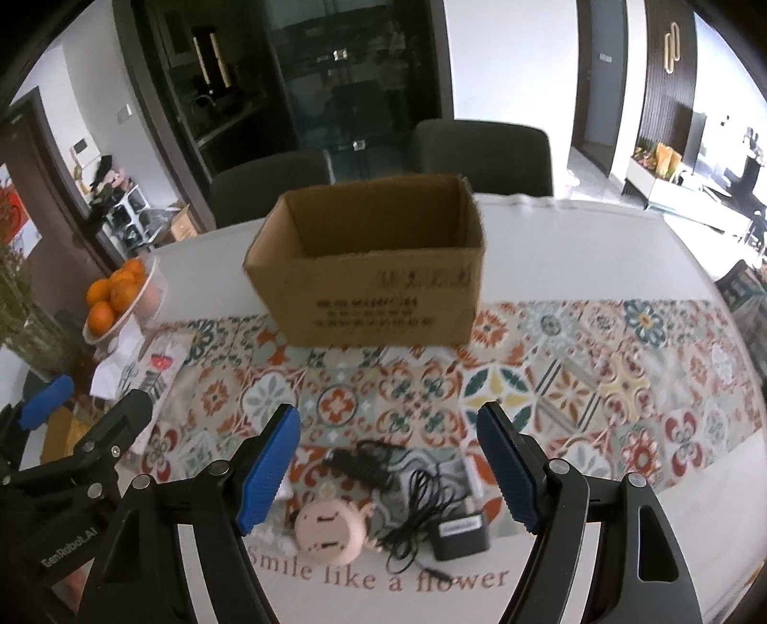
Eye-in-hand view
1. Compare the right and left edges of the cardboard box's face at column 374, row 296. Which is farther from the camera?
Left.
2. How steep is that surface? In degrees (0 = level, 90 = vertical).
89°.
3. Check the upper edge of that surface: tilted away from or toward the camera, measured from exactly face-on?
Toward.
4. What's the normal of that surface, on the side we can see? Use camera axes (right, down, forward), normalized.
x=-0.08, y=0.80, z=-0.60
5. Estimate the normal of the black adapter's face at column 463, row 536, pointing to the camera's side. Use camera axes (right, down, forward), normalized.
x=0.02, y=-0.55, z=-0.83
